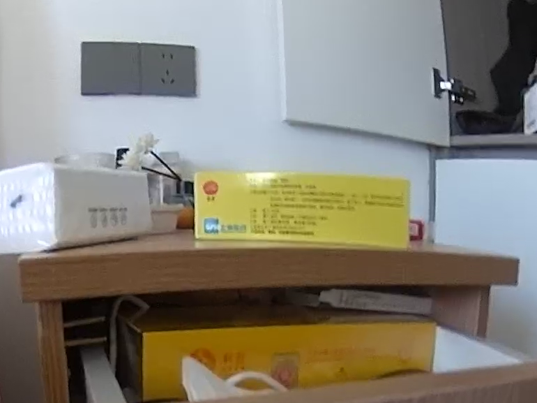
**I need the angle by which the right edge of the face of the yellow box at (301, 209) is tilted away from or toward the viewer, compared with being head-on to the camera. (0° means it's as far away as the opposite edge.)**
toward the viewer by 4 degrees

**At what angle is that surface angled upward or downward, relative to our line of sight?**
0 degrees

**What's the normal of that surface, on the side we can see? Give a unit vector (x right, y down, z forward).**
x=-0.13, y=-0.02, z=-0.99

